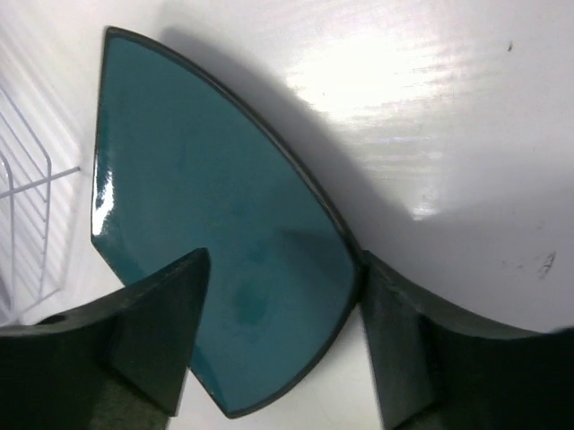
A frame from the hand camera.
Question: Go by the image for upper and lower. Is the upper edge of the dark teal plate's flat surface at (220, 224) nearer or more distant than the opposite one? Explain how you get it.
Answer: Normal (right, down, forward): (-0.58, 0.33, -0.74)
Result: Nearer

